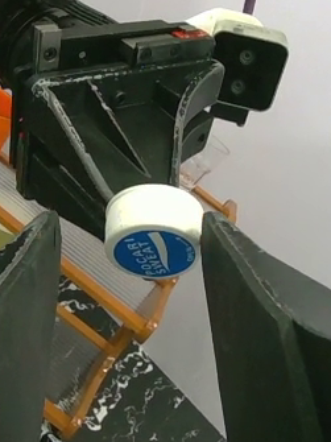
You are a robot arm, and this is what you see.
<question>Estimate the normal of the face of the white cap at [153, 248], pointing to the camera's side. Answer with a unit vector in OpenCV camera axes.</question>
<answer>[-0.05, 0.75, -0.66]</answer>
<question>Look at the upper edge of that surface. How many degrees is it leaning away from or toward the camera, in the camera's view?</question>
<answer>toward by 52 degrees</answer>
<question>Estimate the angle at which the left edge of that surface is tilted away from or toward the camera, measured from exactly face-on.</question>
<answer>away by 6 degrees</answer>
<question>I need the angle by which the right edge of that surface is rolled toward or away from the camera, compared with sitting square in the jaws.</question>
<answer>toward by 6 degrees</answer>
